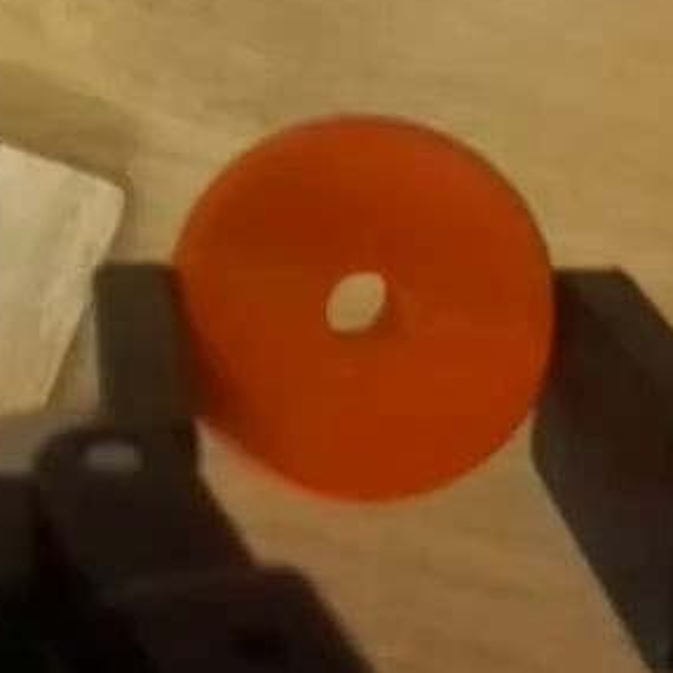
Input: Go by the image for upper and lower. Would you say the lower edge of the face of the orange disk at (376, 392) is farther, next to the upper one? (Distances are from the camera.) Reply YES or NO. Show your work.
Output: Normal (right, down, forward): [0.14, 0.15, -0.98]
Result: YES
